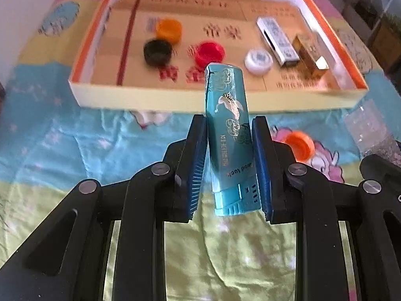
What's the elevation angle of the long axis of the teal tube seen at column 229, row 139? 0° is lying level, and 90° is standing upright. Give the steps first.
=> Ends: upper column 224, row 62; lower column 236, row 215
Axis, lower to upper (right, down, forward): [-0.02, -0.97, 0.24]
Up: [0.12, -0.40, -0.91]
Result: 10 deg
